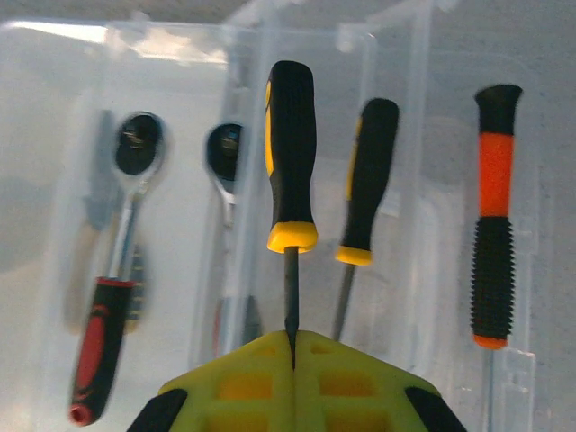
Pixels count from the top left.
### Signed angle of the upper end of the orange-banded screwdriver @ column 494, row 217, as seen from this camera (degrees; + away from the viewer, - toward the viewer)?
10

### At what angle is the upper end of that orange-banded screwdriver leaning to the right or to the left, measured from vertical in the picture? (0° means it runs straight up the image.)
0°

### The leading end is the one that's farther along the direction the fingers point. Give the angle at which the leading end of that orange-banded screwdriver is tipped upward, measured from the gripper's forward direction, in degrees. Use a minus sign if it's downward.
56

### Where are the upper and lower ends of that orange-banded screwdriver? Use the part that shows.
column 495, row 85 and column 493, row 349

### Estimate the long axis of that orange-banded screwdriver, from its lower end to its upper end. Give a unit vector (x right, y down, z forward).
(0.08, -0.99, 0.14)

